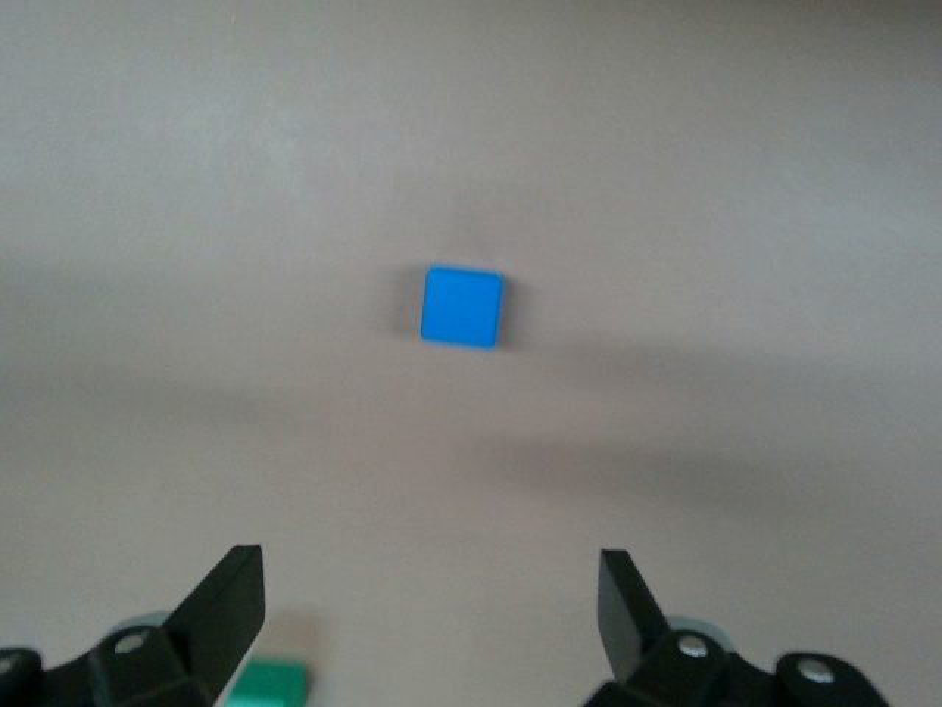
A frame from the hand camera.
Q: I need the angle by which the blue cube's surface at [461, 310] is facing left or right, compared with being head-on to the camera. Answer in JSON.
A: {"direction": "left", "degrees": 1}
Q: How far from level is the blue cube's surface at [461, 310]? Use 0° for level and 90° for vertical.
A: 2 deg
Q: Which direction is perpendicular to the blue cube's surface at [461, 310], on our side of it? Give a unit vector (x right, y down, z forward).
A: (-0.01, 0.20, -0.98)
